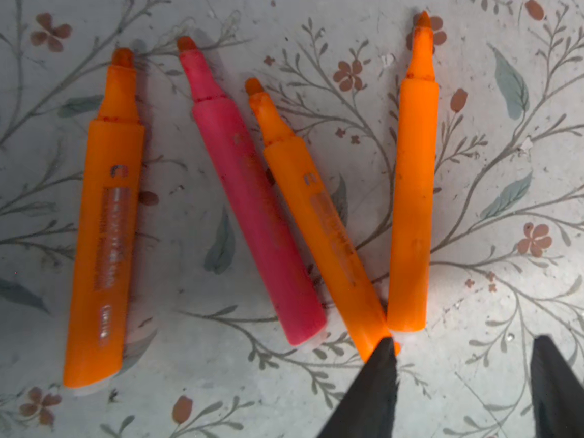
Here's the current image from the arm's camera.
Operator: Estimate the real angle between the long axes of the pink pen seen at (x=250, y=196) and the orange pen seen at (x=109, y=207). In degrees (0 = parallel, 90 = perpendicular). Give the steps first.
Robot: Ends: upper (x=181, y=37); lower (x=311, y=338)
Axis, lower to upper (right, down, forward): [-0.40, -0.91, -0.02]
Other ends: upper (x=124, y=48); lower (x=92, y=385)
Other axis, lower to upper: [0.07, -0.97, -0.22]
Result: 30°
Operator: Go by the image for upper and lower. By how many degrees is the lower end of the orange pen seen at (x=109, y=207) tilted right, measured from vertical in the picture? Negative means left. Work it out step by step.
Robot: Ends: lower (x=92, y=385); upper (x=124, y=48)
Result: -5
